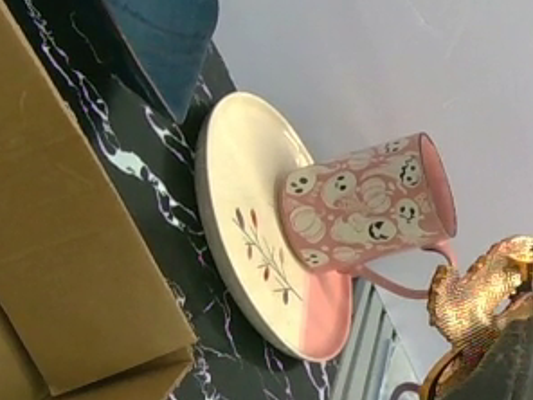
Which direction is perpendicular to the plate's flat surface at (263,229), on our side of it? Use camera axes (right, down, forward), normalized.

(0.86, -0.27, -0.43)

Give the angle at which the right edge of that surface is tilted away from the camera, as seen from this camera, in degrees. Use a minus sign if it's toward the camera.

62

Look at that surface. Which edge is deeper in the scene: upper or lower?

upper

